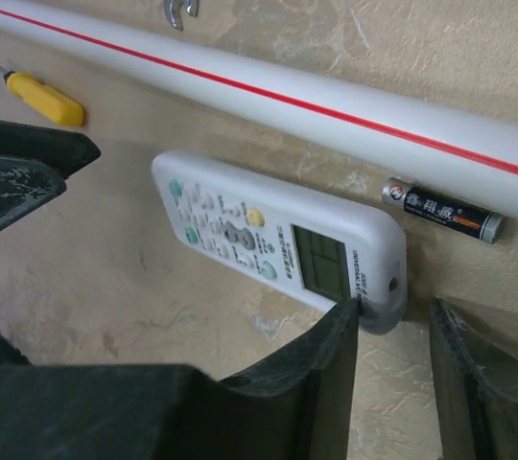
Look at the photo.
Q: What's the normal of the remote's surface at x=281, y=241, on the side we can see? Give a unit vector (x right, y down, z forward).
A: (-0.75, 0.41, -0.52)
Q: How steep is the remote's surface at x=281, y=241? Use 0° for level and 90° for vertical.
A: 22°
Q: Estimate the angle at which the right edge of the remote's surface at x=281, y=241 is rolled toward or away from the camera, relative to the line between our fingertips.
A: 33° toward the camera
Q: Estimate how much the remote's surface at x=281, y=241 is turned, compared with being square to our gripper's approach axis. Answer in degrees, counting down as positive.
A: -17
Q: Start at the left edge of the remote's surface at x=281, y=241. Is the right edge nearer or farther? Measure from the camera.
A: Nearer
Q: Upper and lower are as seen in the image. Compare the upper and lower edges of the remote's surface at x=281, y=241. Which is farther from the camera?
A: The lower edge
